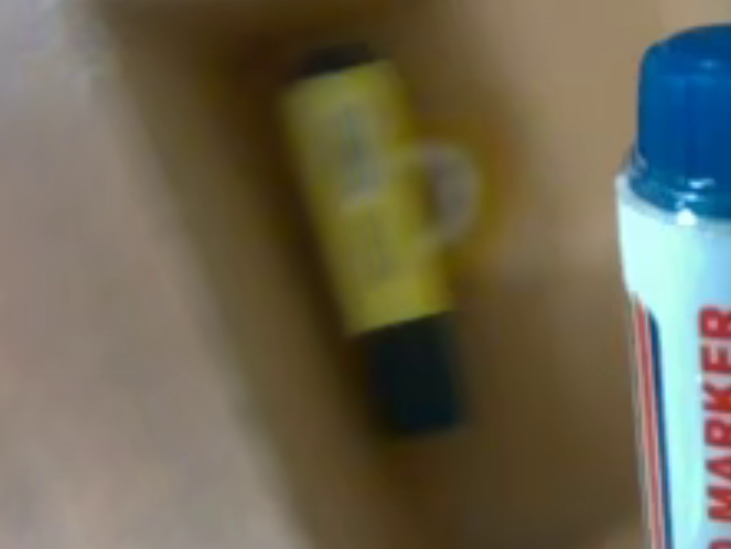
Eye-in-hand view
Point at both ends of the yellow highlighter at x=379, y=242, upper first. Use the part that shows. x=328, y=46 and x=428, y=432
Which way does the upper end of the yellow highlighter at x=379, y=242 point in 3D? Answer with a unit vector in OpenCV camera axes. [-0.24, -0.97, -0.01]
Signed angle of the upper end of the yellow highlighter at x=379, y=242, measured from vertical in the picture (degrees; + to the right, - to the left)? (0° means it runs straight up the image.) -15
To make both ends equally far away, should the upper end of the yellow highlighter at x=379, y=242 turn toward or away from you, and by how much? turn it toward me by 1°
